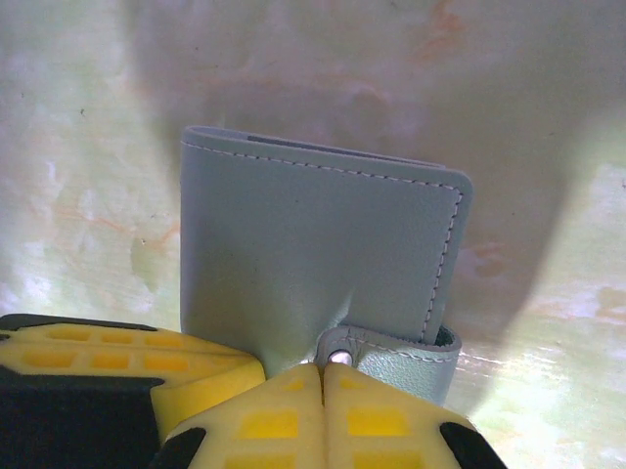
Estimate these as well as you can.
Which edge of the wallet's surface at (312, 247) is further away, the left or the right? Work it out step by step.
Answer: Normal (right, down, forward): (-0.34, 0.24, -0.91)
Result: left
